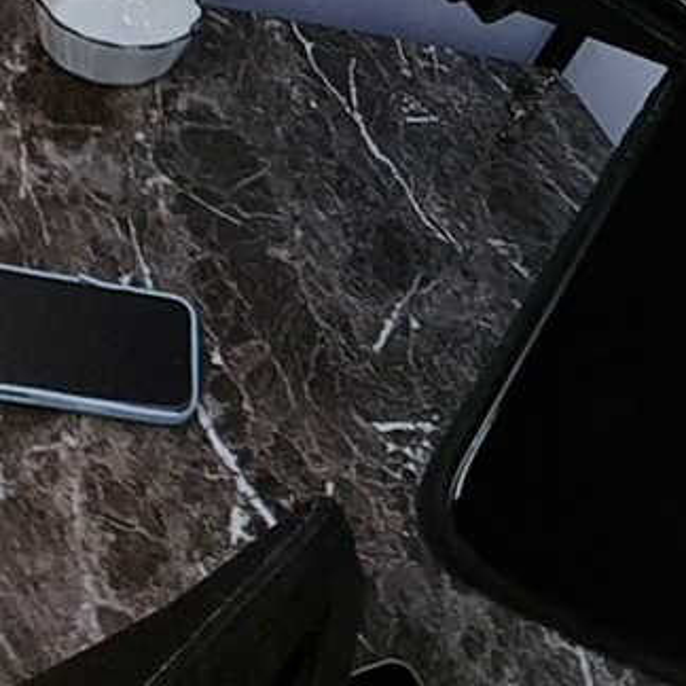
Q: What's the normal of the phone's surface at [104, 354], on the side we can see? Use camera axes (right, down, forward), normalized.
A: x=0.29, y=-0.57, z=-0.77
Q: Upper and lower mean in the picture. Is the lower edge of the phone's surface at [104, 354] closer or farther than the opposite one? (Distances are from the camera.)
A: Closer
